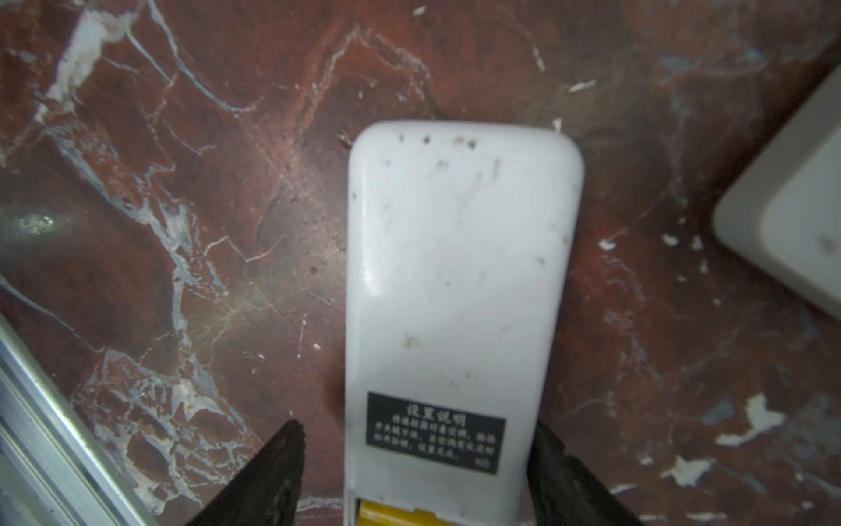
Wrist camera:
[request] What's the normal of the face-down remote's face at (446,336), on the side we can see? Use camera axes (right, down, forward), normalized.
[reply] [-0.13, 0.21, -0.97]
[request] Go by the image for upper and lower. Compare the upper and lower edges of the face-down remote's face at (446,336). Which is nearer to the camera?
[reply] upper
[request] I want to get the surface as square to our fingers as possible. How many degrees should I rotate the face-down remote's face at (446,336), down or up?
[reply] turn it 14° down
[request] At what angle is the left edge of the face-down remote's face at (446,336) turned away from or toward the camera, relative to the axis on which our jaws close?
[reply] 10° away
